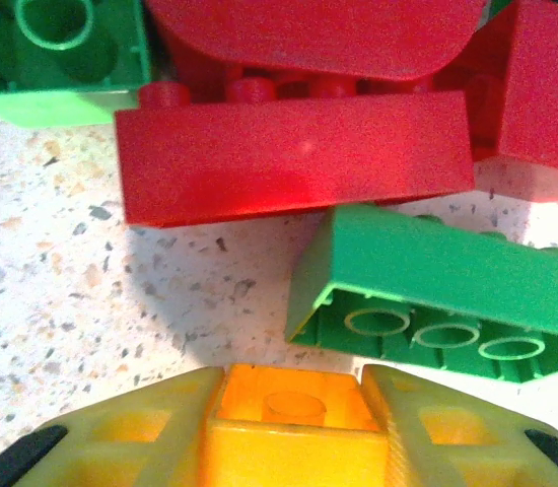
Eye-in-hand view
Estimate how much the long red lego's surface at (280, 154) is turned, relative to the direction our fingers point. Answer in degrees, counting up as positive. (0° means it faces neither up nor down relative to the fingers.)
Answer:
26
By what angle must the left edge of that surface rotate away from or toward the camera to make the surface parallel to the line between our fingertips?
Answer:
Turn it away from the camera by 10°
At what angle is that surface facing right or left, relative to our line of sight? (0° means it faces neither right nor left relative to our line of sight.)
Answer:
Right by 8°
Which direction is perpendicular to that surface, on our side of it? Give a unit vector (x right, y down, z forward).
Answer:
(0.13, 0.02, -0.99)
